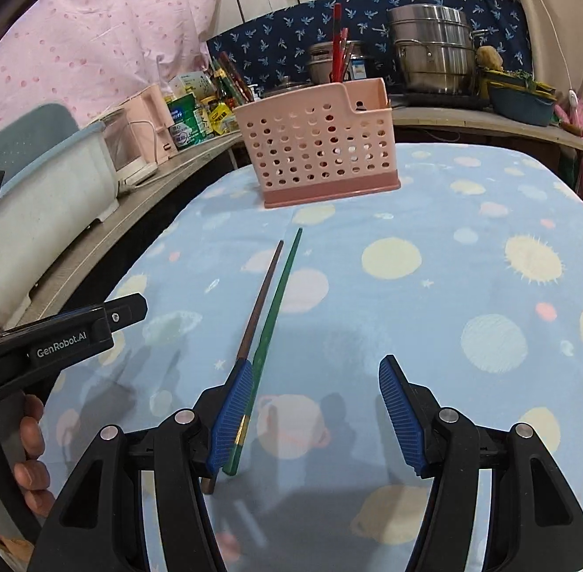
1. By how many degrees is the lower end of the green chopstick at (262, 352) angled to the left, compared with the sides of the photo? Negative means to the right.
15
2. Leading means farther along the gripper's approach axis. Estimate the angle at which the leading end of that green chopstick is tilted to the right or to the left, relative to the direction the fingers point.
to the right by 8 deg
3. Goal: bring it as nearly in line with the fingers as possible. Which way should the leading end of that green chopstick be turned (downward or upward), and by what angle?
turn it downward by 32 deg
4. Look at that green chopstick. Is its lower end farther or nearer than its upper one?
nearer
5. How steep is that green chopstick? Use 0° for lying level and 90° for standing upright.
0 deg
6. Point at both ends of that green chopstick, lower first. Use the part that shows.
(232, 476) and (299, 227)
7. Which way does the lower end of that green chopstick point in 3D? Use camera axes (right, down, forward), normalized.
(-0.18, 0.70, -0.69)
